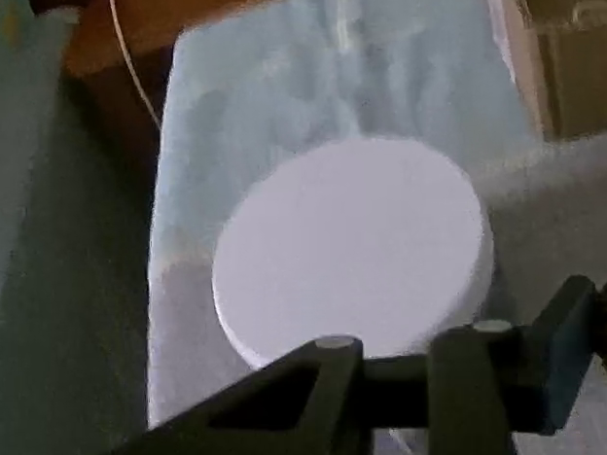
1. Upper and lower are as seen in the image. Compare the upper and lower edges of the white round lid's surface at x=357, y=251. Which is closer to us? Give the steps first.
Normal (right, down, forward): x=-0.36, y=-0.61, z=-0.71
Result: The lower edge
